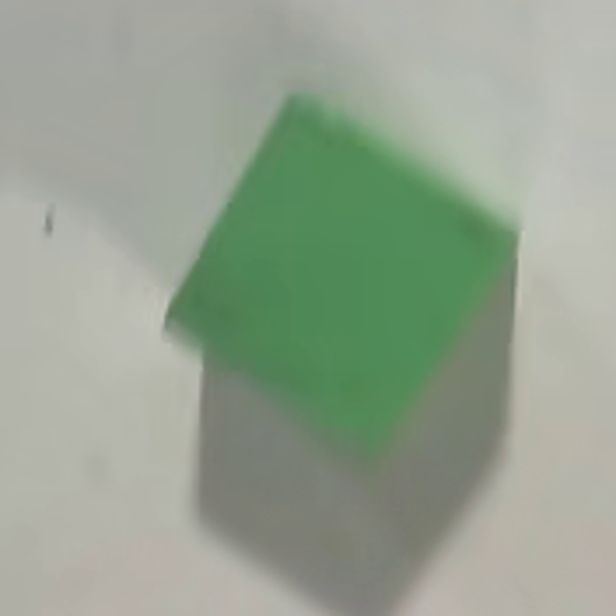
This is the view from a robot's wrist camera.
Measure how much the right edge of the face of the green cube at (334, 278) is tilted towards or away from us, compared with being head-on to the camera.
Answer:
5° towards
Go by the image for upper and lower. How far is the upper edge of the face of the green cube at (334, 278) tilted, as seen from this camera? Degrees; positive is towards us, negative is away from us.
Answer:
-4
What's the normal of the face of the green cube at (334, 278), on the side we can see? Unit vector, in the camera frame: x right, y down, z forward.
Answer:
[-0.11, -0.05, -0.99]
